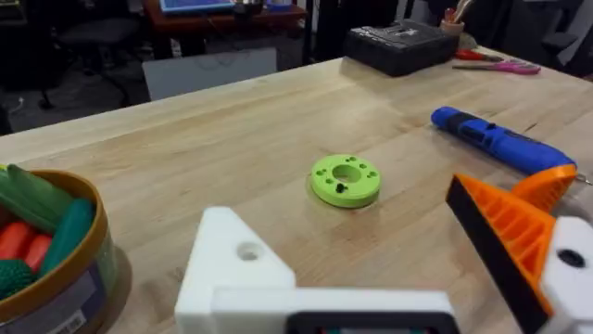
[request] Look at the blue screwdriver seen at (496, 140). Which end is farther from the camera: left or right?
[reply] Left.
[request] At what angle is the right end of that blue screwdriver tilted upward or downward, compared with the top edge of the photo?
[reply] 25° down.
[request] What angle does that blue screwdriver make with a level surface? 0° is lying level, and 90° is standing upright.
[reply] 2°.
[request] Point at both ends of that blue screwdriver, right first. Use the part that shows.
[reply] (569, 174) and (433, 111)
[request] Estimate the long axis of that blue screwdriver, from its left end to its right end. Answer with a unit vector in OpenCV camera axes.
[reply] x=0.58, y=0.49, z=-0.65
